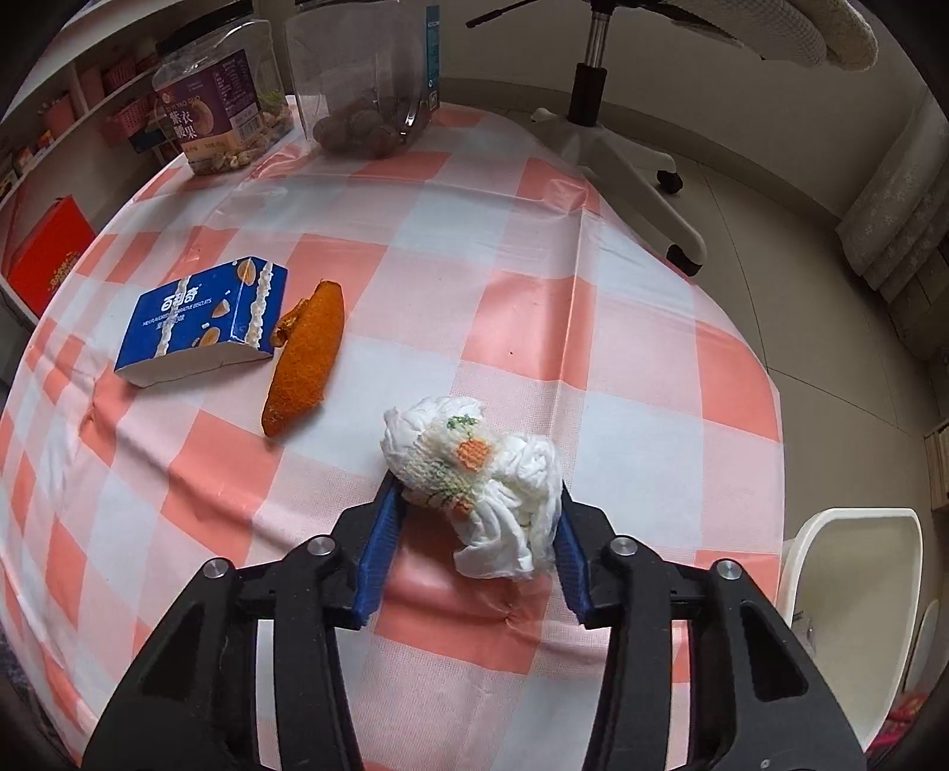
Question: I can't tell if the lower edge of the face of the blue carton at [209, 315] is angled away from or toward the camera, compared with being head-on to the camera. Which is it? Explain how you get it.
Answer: Normal (right, down, forward): (0.03, -0.46, -0.89)
Result: Toward.

